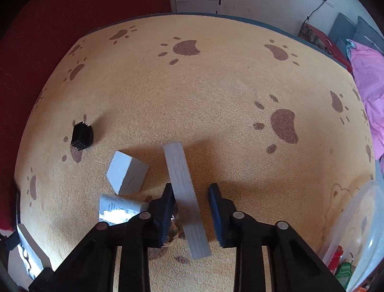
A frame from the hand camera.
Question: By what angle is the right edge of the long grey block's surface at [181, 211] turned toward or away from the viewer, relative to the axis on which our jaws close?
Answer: 0°

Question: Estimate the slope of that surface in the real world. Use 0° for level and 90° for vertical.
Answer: 3°

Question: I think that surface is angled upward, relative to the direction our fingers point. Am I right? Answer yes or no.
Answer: yes

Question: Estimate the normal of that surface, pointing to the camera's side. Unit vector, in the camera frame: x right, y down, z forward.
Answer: [-0.01, -0.30, -0.96]

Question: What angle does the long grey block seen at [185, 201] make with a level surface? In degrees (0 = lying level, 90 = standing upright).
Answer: 0°

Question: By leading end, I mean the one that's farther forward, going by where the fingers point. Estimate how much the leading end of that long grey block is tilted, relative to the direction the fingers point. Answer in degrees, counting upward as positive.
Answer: 59

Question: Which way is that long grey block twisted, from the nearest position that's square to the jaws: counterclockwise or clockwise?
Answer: CCW

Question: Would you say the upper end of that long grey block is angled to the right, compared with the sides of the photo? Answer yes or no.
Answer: no

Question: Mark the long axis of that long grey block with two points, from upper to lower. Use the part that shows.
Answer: [171, 142] and [202, 258]

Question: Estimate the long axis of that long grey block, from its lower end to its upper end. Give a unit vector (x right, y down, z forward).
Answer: [-0.25, -0.93, 0.28]

